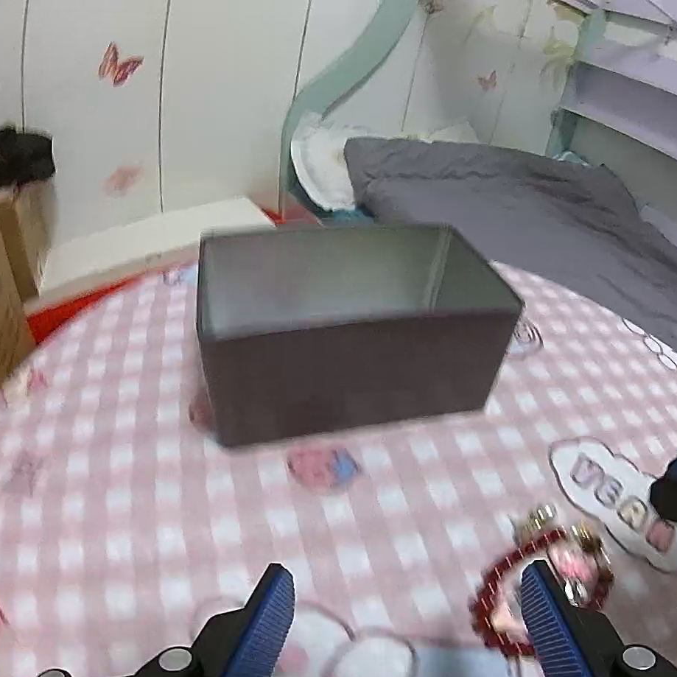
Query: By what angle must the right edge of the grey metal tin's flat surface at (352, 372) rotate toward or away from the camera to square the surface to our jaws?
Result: Turn it toward the camera by 20 degrees
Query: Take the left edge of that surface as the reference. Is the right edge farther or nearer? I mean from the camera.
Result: Farther
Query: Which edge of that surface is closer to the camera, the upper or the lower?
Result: The upper edge
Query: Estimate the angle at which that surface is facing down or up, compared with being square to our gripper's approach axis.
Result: Down by 39 degrees
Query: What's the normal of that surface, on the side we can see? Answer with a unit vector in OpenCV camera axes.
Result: x=0.24, y=0.60, z=-0.77
